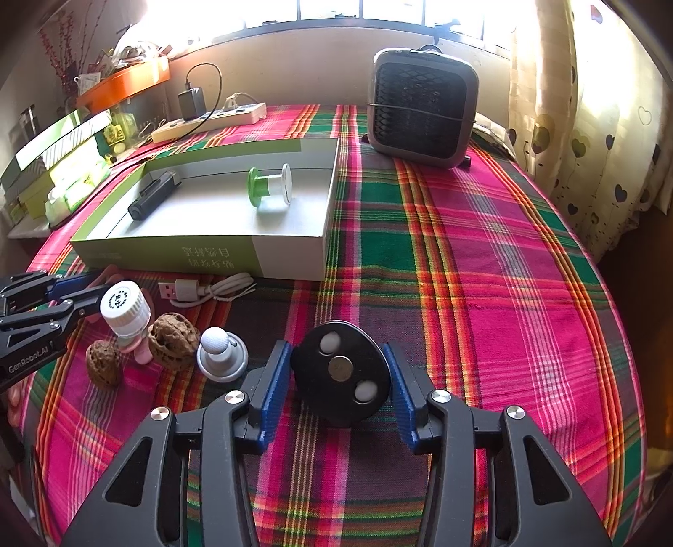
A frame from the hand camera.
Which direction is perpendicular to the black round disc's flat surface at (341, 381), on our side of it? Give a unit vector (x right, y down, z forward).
[-0.28, -0.27, -0.92]
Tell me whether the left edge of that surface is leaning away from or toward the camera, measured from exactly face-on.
away from the camera
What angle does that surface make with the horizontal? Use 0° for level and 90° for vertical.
29 degrees
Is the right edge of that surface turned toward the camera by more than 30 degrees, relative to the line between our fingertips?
no
